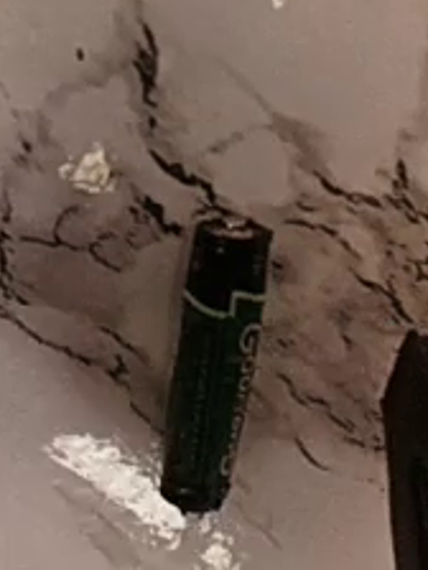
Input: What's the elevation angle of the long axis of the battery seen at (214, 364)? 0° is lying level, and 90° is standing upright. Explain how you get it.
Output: Ends: lower (189, 513); upper (236, 215)
Axis, upper to lower (right, down, forward): (-0.13, 0.94, 0.32)
Up: (0.01, 0.33, -0.95)
Result: 0 degrees.
